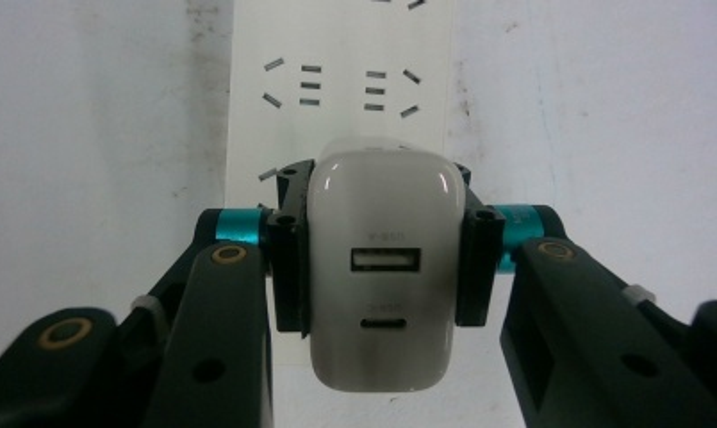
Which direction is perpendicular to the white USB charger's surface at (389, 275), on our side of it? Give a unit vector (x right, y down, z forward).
(0.06, 0.22, -0.97)
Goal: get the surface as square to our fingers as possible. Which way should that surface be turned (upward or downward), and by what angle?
Turn it downward by 5°.
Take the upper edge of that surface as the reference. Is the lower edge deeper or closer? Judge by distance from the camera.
Deeper.
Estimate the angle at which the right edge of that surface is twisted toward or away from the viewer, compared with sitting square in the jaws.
0°.
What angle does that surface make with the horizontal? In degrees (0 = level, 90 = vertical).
10°.
